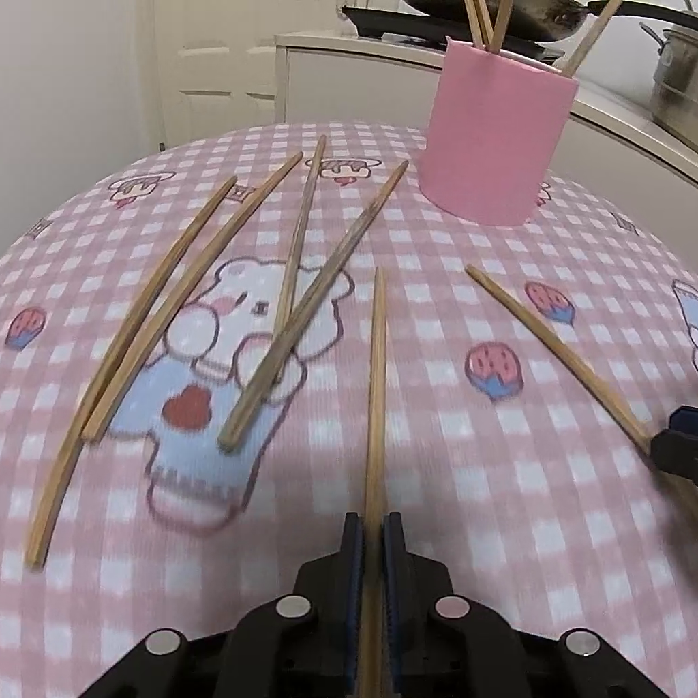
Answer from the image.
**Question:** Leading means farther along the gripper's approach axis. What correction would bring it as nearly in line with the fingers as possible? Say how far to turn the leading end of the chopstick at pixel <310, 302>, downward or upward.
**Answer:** turn it 40° down

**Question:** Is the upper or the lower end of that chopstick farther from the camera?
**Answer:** upper

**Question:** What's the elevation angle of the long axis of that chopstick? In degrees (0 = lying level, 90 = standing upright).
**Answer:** 1°

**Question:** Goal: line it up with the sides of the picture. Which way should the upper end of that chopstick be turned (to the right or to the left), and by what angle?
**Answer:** turn it 33° left

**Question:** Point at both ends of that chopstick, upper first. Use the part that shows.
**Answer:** <408, 161> and <223, 451>

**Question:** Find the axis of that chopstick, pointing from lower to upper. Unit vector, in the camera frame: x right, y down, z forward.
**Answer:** [0.33, -0.69, 0.65]

